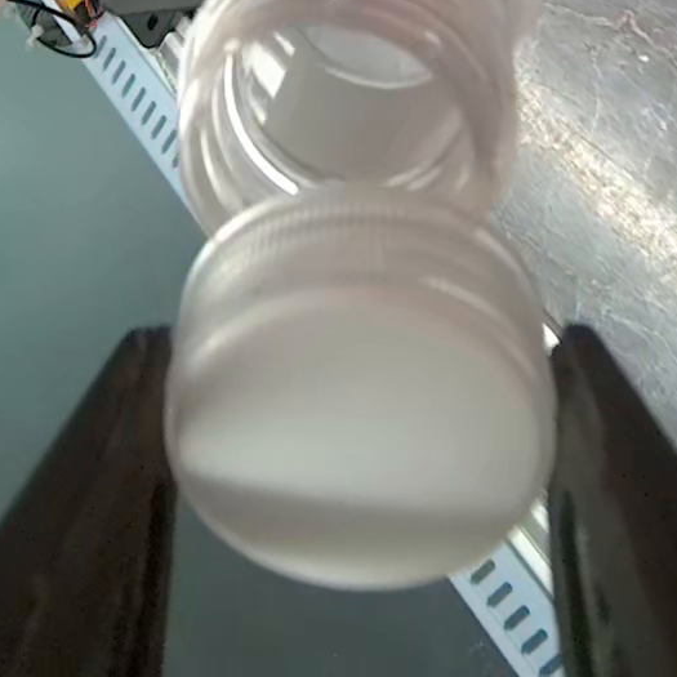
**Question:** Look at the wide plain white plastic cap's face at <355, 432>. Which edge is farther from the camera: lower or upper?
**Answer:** the lower edge

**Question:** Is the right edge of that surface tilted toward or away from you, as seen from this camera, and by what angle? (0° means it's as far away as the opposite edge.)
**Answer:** toward me by 1 degree

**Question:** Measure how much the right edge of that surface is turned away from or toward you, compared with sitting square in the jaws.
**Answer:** 0 degrees

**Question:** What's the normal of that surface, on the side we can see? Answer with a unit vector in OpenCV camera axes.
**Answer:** (-0.03, 0.57, -0.82)

